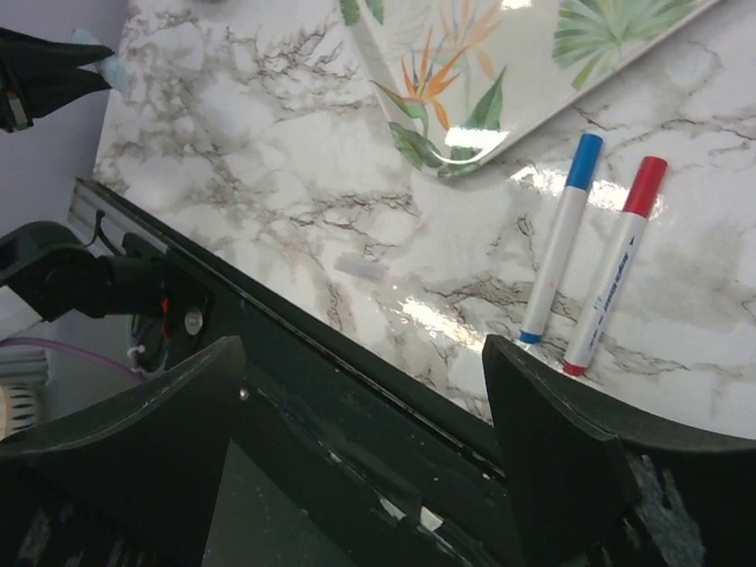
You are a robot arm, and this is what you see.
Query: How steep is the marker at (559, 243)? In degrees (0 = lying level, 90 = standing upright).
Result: 0°
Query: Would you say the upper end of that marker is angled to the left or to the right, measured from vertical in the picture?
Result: right
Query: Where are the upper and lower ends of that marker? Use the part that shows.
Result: (594, 134) and (527, 343)
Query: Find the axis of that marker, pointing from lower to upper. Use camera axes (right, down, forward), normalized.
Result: (0.26, -0.96, -0.13)
